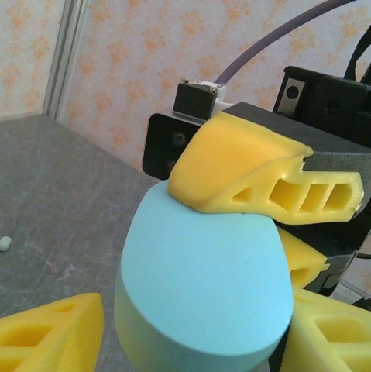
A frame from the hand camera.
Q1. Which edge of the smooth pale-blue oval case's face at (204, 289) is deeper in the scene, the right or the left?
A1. the right edge

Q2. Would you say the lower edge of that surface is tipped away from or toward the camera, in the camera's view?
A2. toward the camera

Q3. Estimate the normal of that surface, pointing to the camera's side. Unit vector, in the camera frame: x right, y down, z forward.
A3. (0.20, -0.78, -0.60)

